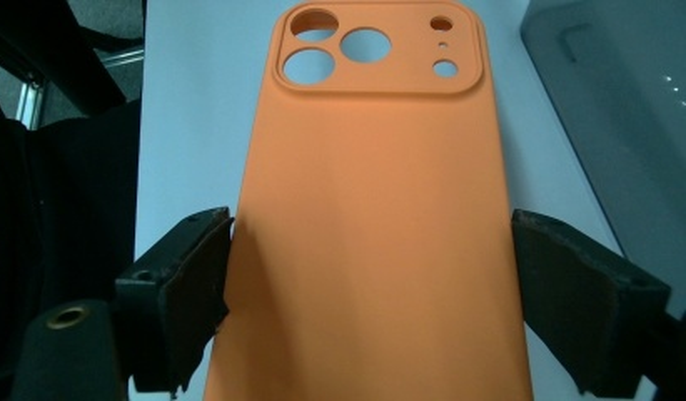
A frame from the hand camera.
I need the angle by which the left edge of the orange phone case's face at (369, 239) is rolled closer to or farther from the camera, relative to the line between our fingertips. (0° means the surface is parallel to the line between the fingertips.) Farther from the camera by 4 deg
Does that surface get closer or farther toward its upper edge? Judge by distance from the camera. Farther
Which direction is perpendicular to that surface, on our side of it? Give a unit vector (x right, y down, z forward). x=-0.03, y=-0.38, z=-0.92
